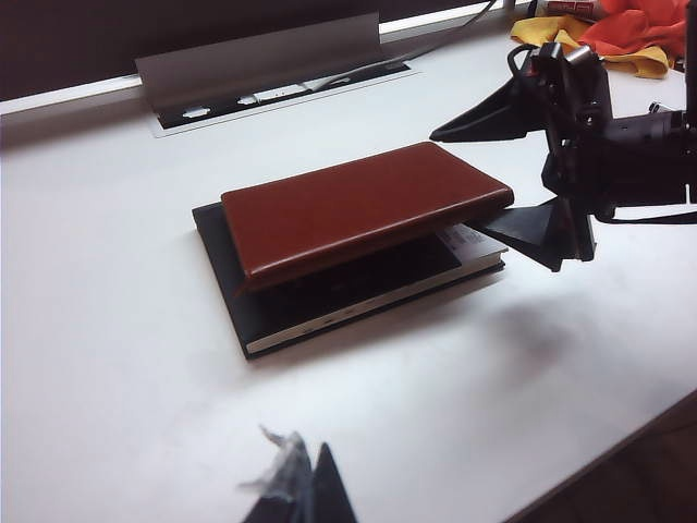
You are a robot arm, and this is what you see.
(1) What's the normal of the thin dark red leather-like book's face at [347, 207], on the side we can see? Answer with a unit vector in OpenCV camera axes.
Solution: x=-0.06, y=-0.78, z=-0.63
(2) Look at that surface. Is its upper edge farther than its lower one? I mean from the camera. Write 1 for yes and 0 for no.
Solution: 1
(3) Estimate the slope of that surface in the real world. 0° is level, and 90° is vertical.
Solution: 7°.
